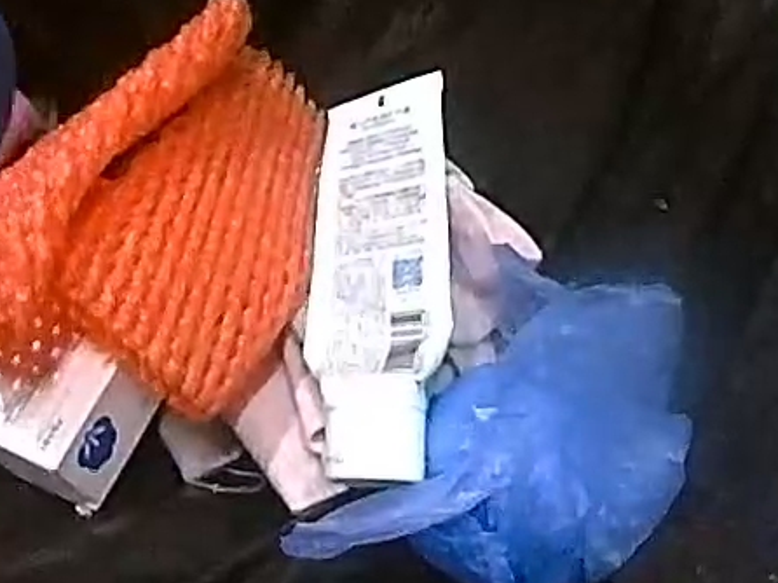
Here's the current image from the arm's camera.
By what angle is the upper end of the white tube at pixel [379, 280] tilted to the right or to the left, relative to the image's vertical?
0°

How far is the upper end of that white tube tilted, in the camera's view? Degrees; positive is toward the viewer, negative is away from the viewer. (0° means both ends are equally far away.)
-24

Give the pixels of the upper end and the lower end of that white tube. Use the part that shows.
[380, 70] and [378, 487]

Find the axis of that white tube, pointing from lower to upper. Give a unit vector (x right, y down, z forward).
x=0.00, y=-0.93, z=0.38

